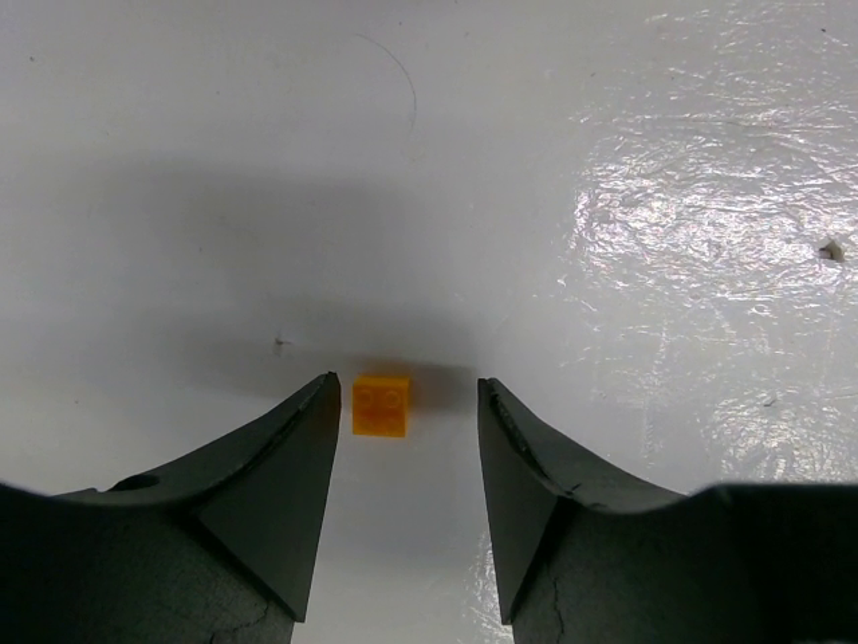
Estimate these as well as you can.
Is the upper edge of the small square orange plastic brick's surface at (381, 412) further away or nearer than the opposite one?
Nearer.
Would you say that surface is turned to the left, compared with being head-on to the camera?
Yep.
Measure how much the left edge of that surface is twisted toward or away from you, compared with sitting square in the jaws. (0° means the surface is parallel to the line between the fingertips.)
Away by 5 deg.
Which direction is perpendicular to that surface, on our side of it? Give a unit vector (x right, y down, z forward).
(-0.09, 0.10, -0.99)
